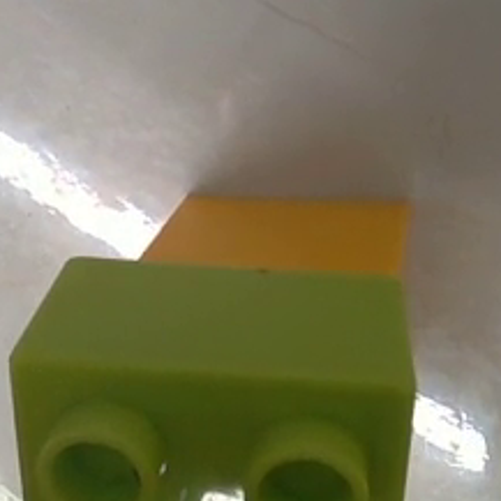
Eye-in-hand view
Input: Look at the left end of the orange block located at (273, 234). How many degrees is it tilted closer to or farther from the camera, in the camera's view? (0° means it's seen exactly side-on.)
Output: Farther from the camera by 7 degrees
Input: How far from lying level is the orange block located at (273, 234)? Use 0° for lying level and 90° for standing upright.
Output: 4 degrees
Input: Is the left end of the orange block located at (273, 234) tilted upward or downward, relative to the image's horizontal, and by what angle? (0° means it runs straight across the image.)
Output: Upward by 3 degrees
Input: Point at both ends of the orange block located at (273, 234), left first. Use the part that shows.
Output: (142, 228) and (407, 241)
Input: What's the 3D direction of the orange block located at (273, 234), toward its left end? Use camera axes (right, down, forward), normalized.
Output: [-0.99, -0.05, 0.14]
